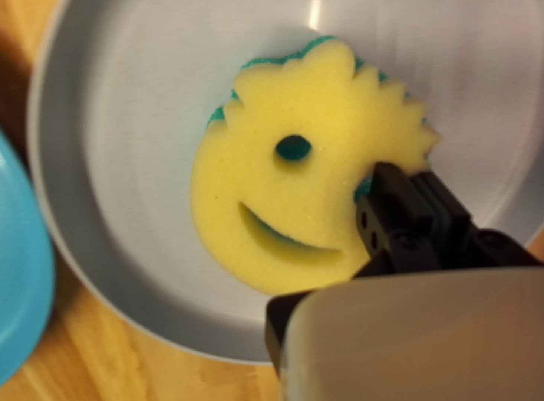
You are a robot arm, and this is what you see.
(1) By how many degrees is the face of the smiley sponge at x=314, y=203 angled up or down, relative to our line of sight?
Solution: down by 21 deg
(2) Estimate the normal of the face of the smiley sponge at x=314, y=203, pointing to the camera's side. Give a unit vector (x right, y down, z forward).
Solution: x=-0.01, y=0.35, z=-0.94
